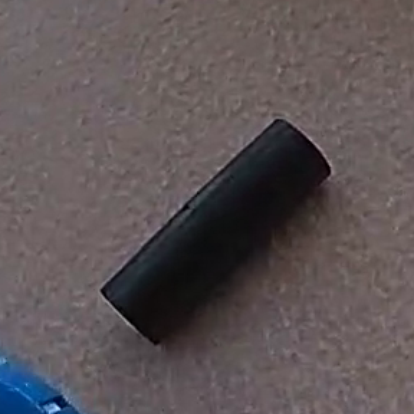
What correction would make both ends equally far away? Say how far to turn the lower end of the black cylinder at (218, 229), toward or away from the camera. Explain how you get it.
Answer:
Ends: lower (129, 322); upper (308, 139)
Axis, upper to lower (right, down, forward): x=-0.69, y=0.72, z=-0.09
Result: turn it away from the camera by 5°
